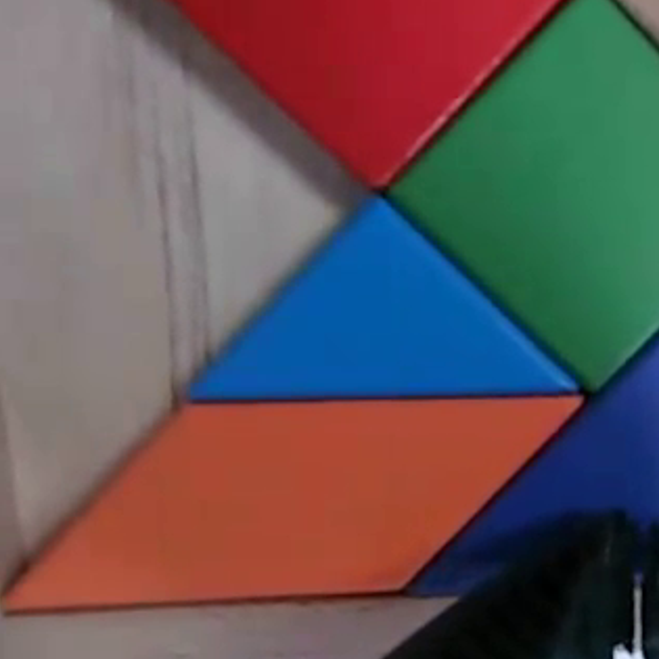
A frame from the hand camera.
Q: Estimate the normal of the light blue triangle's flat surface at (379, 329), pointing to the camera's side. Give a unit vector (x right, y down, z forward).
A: (-0.24, 0.11, -0.97)
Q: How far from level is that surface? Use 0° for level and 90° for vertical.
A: 4°
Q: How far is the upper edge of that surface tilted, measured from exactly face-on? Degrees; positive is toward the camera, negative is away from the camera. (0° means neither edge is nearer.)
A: 6
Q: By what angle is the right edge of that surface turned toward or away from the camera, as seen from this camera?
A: 11° toward the camera
